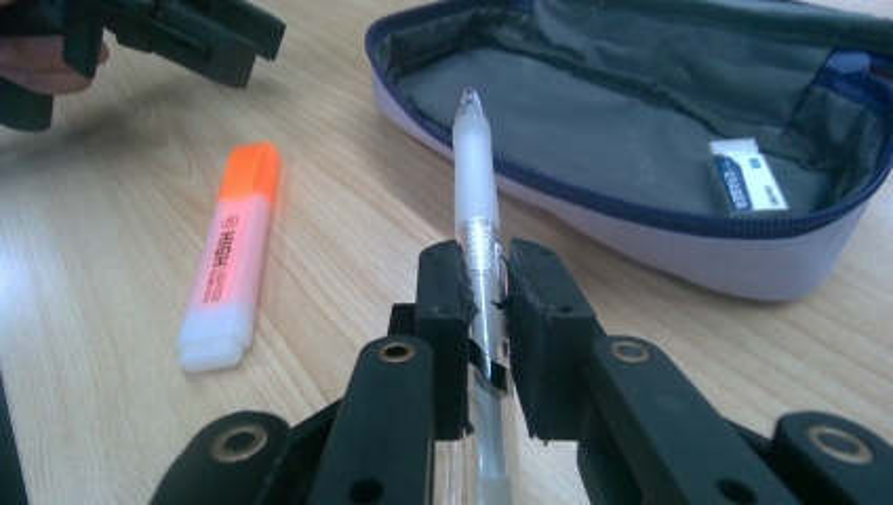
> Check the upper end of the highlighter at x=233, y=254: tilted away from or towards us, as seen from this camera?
away from us
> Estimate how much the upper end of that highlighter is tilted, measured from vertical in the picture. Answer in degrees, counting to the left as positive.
-13
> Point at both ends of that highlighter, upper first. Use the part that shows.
x=260, y=141 and x=204, y=373
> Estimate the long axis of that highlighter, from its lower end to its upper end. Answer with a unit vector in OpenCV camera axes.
x=-0.12, y=-0.75, z=0.65
